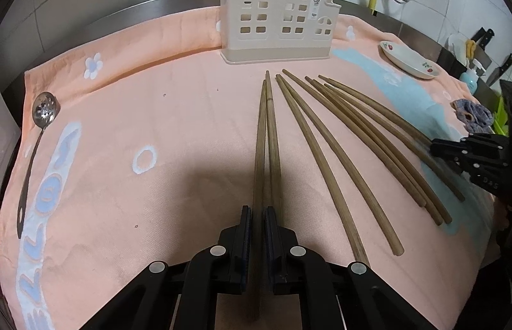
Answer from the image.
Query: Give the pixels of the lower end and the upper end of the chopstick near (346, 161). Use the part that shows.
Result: (400, 255) and (277, 75)
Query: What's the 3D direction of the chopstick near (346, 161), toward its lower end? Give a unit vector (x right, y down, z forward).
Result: x=0.33, y=0.77, z=-0.55
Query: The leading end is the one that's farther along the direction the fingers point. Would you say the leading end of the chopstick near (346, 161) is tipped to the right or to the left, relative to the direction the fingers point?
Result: Left
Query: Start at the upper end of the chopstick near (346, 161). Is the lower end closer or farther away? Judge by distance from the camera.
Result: Closer
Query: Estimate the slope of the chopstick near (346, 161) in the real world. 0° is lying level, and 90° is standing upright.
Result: 0 degrees
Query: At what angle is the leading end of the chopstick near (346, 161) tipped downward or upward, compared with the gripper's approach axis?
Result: 38 degrees up
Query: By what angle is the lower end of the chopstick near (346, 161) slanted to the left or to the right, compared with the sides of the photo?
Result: 34 degrees right
